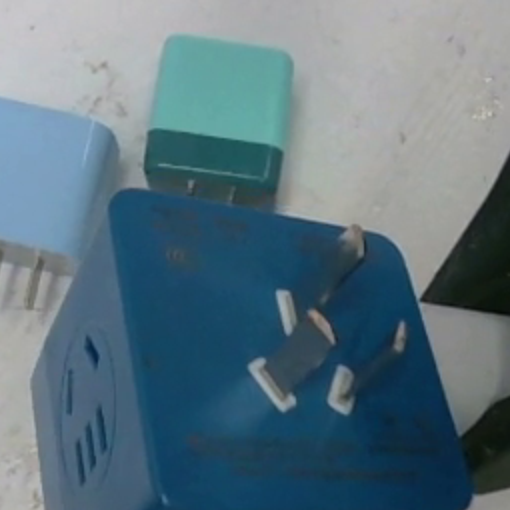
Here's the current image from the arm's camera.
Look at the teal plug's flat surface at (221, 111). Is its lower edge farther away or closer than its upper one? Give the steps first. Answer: Normal (right, down, forward): [0.01, -0.36, -0.93]
Result: Closer
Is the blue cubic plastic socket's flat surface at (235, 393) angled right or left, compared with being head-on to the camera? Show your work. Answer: Normal (right, down, forward): [0.41, -0.60, -0.69]
Result: Right
